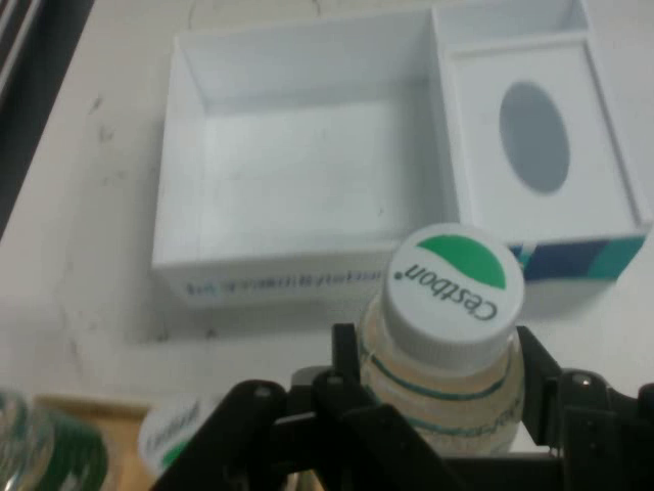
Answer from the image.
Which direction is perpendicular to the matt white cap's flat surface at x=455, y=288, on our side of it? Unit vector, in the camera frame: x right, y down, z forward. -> [-0.09, -0.65, -0.75]
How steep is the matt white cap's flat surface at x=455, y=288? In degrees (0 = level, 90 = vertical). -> 14°.
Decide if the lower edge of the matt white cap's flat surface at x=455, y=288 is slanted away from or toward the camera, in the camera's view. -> Toward the camera.
